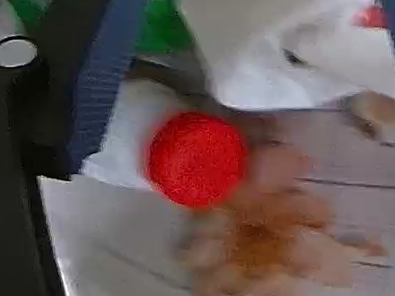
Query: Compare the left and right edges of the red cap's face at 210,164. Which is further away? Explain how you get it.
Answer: Normal (right, down, forward): [0.54, 0.27, -0.79]
Result: Right
